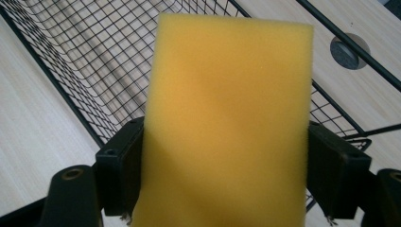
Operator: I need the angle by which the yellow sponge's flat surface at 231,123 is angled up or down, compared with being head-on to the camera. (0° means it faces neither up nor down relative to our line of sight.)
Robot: 0 degrees
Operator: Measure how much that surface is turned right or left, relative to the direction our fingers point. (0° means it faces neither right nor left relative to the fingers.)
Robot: left by 1 degree
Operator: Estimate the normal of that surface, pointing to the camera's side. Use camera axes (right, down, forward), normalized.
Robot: x=-0.02, y=-0.05, z=-1.00
